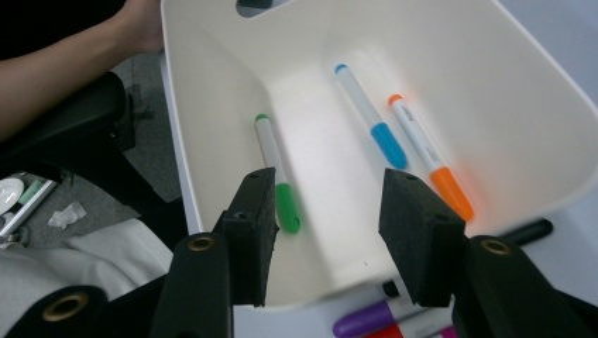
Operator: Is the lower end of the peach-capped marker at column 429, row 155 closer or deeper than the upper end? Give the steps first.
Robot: Ends: lower column 468, row 220; upper column 392, row 95
Axis, upper to lower (right, down, forward): x=0.28, y=0.83, z=-0.49
Result: closer
